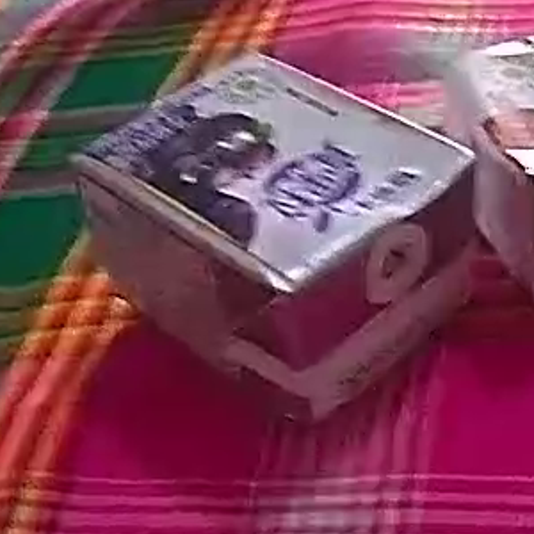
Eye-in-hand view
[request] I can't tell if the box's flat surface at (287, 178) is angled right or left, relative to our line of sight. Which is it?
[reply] left
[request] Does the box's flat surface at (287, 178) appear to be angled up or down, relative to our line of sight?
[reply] up
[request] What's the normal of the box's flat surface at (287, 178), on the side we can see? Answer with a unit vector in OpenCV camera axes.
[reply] (-0.13, -0.76, -0.63)
